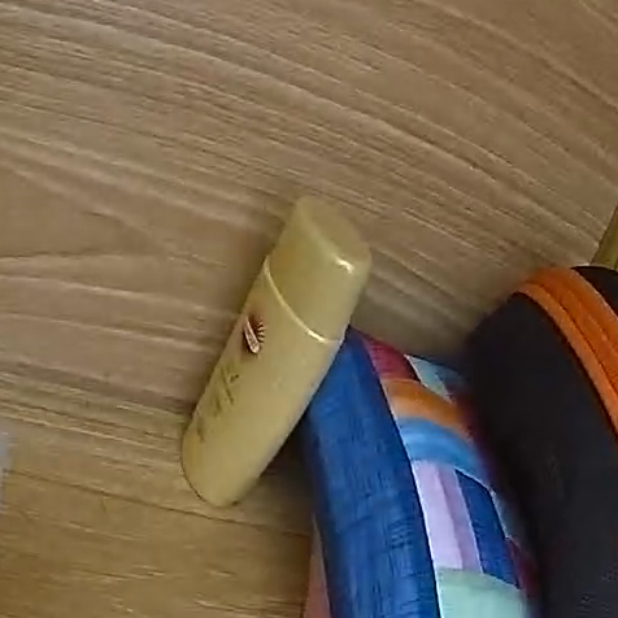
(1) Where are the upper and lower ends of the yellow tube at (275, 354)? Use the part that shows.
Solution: (342, 206) and (195, 495)
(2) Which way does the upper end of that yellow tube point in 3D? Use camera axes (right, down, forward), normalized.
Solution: [0.44, -0.79, -0.42]
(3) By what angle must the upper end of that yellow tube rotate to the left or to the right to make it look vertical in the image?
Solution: Turn it left by 27°.
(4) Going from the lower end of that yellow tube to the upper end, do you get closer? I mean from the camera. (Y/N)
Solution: Y
